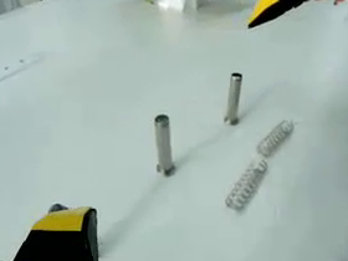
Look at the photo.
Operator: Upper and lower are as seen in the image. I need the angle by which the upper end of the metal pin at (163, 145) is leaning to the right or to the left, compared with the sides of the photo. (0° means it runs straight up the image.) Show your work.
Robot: Ends: upper (161, 114); lower (166, 175)
Result: Left by 5°
